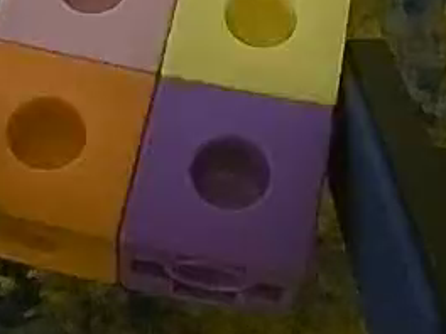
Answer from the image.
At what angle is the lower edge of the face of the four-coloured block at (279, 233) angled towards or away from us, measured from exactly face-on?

towards us by 17°

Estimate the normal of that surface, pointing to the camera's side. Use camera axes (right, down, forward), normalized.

[0.08, -0.35, -0.93]

